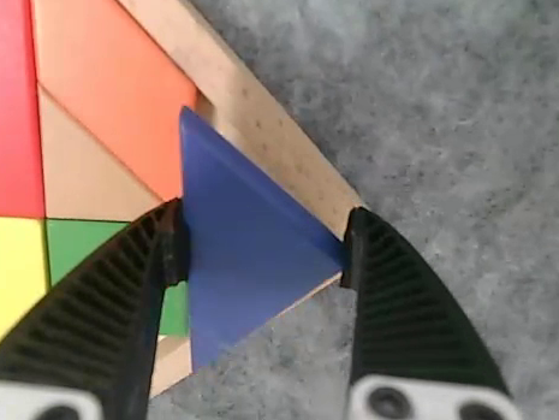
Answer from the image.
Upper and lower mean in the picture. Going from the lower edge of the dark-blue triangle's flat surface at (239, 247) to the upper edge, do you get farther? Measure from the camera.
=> Nope.
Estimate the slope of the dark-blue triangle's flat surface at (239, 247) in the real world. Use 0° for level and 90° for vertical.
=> 18 degrees.
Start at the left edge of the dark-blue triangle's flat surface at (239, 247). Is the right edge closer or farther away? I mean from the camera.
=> Closer.
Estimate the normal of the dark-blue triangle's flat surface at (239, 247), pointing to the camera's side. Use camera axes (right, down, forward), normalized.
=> (-0.22, 0.62, -0.75)
